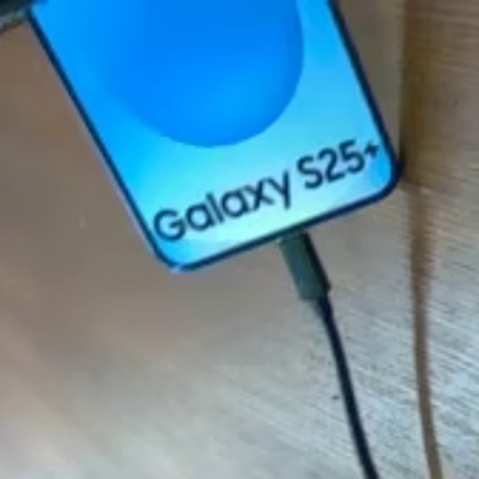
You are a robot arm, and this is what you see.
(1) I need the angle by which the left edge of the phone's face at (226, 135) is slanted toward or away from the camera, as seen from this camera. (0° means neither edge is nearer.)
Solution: 7 degrees away.
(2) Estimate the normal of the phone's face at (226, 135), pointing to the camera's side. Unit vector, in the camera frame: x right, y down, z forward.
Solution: [-0.11, 0.19, -0.98]
